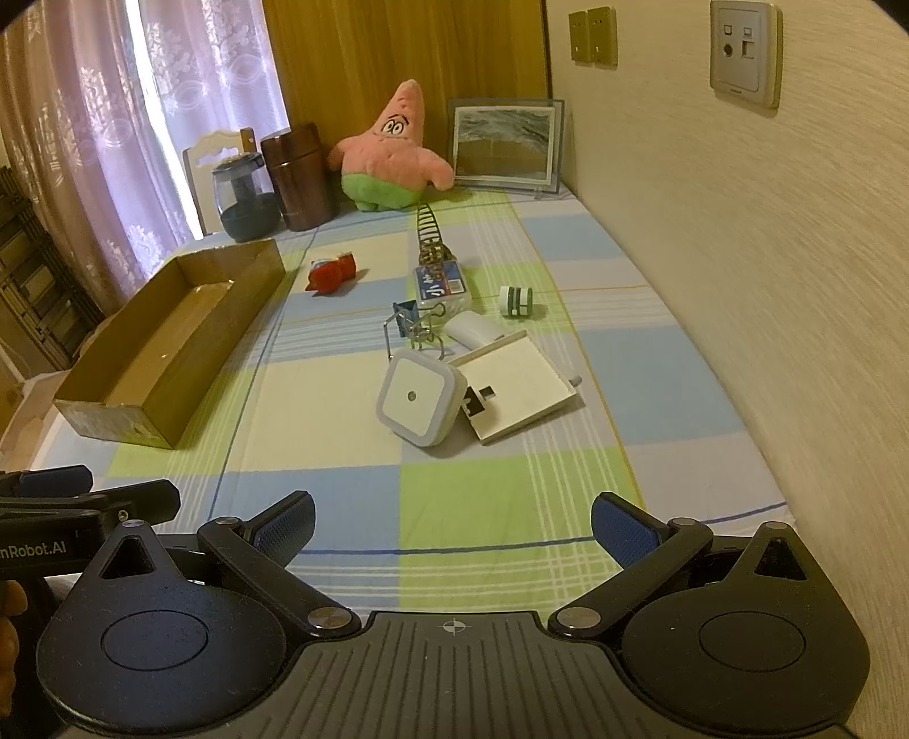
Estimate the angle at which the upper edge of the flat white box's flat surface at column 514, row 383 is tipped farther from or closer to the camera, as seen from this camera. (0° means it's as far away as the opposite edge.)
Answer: 38° farther
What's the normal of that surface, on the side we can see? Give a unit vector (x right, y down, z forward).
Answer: x=-0.15, y=-0.64, z=-0.75
